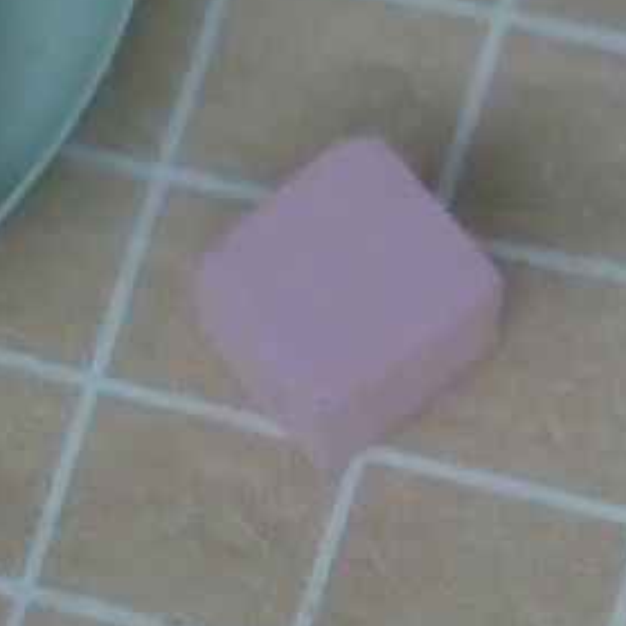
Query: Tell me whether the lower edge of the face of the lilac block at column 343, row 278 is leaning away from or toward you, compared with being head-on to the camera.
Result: Toward
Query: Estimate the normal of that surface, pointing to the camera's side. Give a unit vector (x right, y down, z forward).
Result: x=-0.04, y=-0.34, z=-0.94
